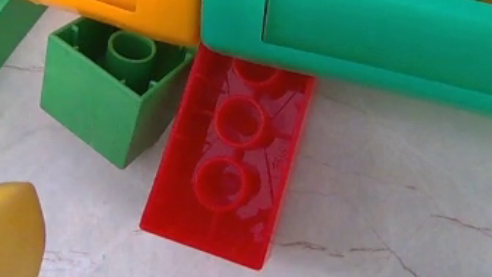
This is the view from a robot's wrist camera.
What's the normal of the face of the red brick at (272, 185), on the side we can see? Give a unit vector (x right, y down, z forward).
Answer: (-0.13, -0.06, -0.99)
